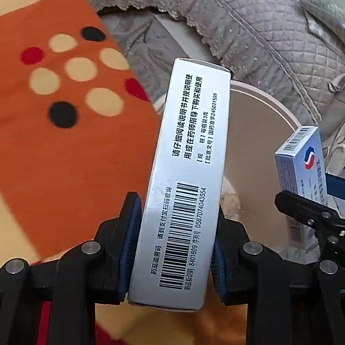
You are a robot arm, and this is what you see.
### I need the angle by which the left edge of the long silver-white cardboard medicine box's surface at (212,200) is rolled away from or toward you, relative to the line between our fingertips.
toward me by 5 deg

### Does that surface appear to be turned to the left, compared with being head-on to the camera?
no

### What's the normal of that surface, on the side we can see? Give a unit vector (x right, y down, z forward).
[0.11, -0.22, -0.97]

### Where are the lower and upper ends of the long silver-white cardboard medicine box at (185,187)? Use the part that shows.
(162,310) and (205,61)

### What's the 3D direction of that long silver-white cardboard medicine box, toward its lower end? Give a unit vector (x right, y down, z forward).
[-0.18, 0.96, -0.23]

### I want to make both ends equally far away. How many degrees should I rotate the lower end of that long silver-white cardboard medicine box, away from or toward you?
turn it away from me by 14 deg

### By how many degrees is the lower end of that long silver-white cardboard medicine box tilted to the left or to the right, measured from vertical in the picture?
to the left by 10 deg

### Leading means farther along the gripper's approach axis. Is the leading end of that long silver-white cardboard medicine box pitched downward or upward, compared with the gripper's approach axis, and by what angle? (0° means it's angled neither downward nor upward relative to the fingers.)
upward by 54 deg

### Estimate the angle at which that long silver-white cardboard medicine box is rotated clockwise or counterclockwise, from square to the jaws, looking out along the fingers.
clockwise by 13 deg

